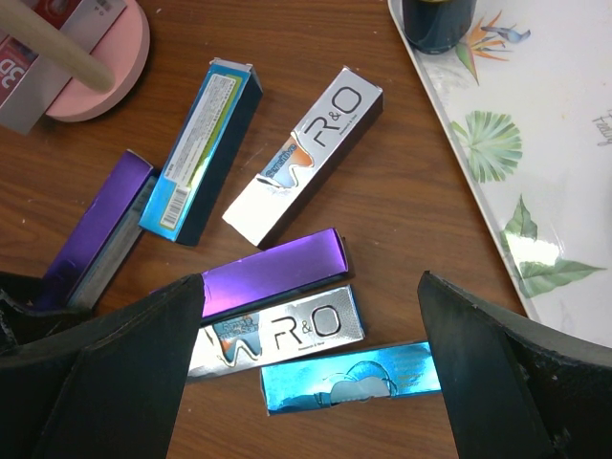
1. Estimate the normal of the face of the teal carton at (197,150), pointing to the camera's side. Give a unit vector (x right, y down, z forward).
(-0.24, -0.18, -0.95)
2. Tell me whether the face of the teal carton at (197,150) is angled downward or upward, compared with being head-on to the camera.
Up.
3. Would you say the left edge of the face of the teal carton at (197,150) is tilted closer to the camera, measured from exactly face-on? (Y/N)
N
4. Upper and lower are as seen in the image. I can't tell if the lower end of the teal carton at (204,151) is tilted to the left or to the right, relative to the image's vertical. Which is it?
Left.
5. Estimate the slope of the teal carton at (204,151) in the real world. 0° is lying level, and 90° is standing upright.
0 degrees.
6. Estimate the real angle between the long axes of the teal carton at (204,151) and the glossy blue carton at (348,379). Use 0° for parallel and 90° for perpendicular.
57 degrees.
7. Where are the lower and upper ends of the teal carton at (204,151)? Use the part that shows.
(167,239) and (243,61)
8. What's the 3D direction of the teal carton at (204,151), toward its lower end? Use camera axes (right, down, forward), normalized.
(-0.37, 0.93, -0.07)
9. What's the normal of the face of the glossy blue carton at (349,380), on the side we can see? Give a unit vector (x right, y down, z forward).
(-0.22, -0.18, -0.96)
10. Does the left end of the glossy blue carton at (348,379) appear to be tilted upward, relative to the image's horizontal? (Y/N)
N
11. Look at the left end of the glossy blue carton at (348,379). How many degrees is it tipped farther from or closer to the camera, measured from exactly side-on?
Farther by 8 degrees.
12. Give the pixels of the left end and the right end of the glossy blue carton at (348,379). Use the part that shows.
(262,393) and (434,365)
